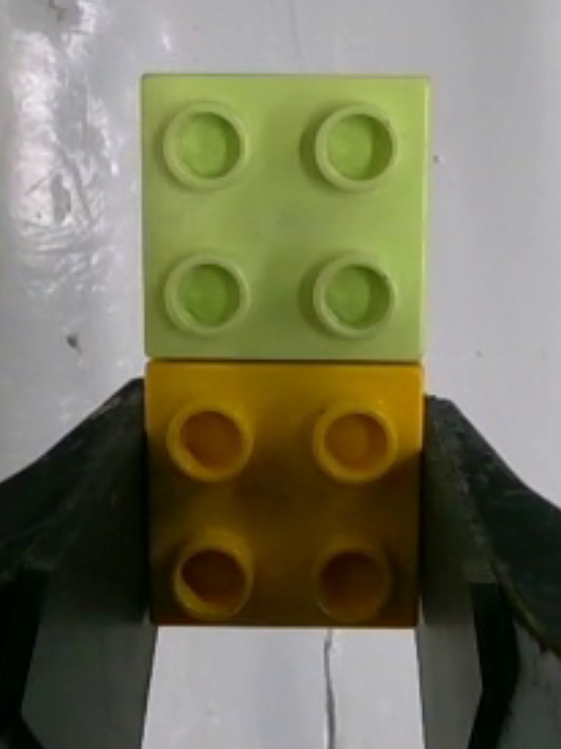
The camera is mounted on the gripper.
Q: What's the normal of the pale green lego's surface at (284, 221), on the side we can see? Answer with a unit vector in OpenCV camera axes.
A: x=-0.04, y=0.19, z=-0.98
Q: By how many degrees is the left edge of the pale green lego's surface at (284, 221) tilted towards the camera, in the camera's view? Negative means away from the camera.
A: -2
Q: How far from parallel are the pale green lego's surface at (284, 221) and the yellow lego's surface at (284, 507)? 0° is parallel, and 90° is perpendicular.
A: 1°
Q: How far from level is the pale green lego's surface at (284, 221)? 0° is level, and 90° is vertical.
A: 37°
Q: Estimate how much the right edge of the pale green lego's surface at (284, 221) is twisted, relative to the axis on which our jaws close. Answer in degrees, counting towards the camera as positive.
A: -1
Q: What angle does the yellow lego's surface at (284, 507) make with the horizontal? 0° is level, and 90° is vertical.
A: 38°
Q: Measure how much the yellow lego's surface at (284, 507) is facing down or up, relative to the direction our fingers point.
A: Up by 43°
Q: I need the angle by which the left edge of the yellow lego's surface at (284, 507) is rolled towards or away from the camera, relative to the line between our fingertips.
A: 0°
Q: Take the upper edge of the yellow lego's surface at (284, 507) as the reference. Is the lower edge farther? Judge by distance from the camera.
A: Yes
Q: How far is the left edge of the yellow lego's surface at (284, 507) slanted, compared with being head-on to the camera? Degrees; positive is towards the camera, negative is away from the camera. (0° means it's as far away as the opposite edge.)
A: -3
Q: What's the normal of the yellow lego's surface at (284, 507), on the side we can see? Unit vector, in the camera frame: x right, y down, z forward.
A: x=-0.05, y=0.20, z=-0.98
